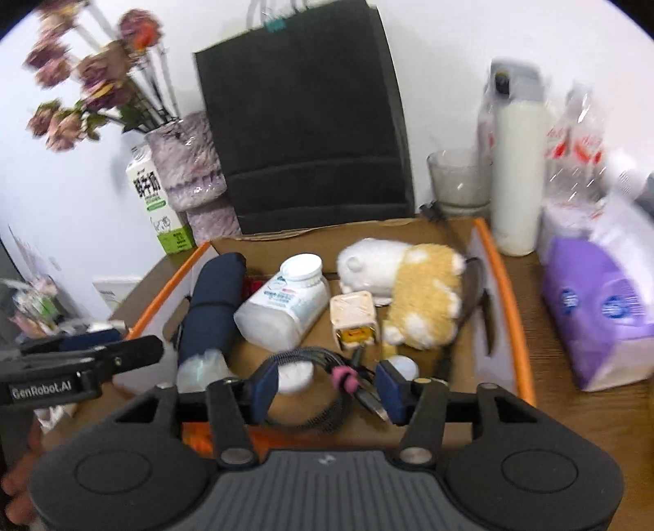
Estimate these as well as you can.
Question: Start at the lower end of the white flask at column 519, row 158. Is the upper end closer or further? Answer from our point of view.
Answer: closer

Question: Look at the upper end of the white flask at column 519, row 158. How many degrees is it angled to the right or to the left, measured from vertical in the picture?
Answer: right by 3°

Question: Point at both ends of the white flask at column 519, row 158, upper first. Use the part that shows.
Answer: column 517, row 61 and column 508, row 255

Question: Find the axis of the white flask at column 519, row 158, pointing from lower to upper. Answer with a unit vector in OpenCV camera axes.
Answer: (-0.21, -0.78, -0.59)

